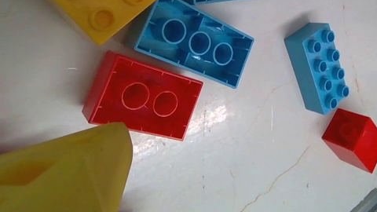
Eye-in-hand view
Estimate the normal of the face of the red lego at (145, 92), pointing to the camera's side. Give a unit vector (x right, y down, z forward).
[0.45, 0.23, -0.86]
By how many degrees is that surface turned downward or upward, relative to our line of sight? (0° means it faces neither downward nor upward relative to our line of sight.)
12 deg down
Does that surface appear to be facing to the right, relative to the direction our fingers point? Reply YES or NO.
YES
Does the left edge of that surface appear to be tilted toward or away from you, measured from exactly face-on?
toward
